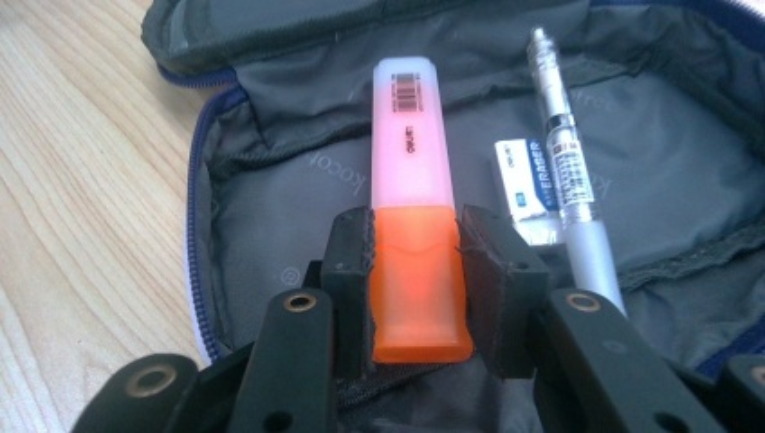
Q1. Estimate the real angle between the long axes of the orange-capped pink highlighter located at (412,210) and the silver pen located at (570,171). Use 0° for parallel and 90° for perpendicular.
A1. 3°.

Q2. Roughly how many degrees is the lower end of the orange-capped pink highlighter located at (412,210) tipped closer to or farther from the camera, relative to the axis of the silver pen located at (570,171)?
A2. 3° closer to the camera.

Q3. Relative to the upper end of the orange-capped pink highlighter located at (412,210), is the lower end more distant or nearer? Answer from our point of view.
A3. Nearer.

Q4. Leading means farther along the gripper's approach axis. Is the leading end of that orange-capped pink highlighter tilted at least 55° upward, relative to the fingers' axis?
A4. No.

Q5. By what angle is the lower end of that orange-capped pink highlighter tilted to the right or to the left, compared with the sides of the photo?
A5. 3° to the right.

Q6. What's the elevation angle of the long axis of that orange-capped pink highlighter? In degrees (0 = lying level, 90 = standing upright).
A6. 3°.

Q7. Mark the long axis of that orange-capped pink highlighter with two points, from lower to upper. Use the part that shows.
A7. (420,362) and (403,57)

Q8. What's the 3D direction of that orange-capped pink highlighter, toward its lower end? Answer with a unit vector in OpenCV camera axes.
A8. [0.01, 0.88, -0.48]

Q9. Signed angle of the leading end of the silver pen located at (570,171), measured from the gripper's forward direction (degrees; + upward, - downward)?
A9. 47

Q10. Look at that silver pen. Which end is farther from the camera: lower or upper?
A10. The upper end.

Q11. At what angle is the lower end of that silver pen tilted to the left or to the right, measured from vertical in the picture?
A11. 13° to the right.

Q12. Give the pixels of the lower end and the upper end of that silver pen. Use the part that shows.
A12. (603,315) and (536,28)

